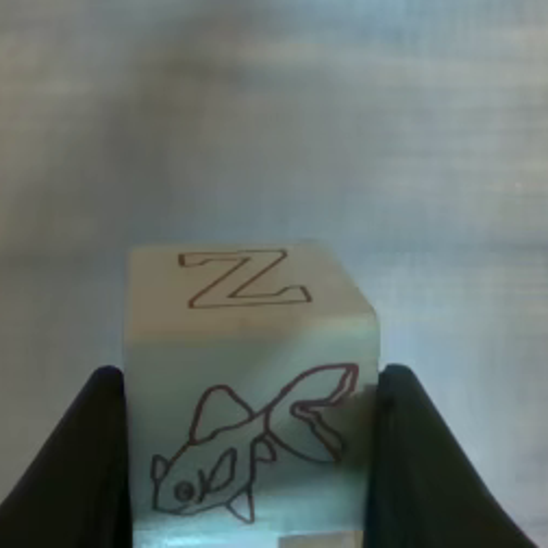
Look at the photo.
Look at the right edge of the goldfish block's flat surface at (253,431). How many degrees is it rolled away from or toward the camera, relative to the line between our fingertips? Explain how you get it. Normal (right, down, forward): x=0.13, y=0.37, z=-0.92
Line between the fingertips: x=1.00, y=0.01, z=0.05
Result: 5 degrees away
